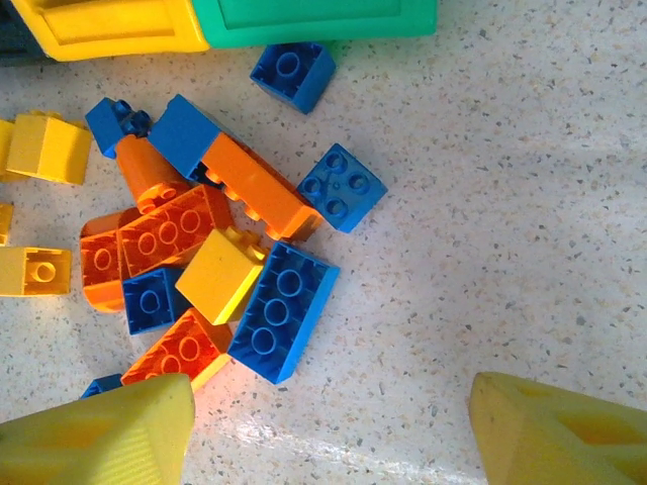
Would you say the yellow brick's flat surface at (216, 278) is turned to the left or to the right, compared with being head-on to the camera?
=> to the left
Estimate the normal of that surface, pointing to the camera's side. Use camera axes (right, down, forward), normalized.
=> [-0.32, -0.08, -0.94]
